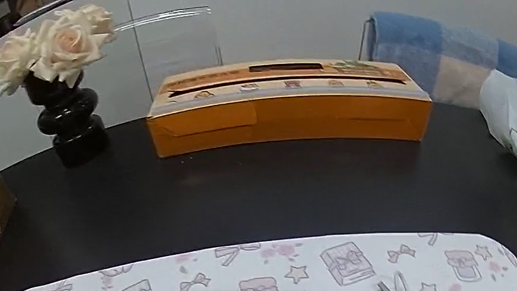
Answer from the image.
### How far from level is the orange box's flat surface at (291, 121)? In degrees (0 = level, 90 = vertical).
90°.

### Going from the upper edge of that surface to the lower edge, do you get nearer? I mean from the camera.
No.

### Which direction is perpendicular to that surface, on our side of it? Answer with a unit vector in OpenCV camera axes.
x=0.05, y=0.51, z=-0.86

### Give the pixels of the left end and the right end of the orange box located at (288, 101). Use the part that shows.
(146, 122) and (430, 107)

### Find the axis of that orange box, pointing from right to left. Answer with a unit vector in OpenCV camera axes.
x=-1.00, y=0.09, z=0.01

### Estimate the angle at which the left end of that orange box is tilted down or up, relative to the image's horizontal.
Down by 3°.

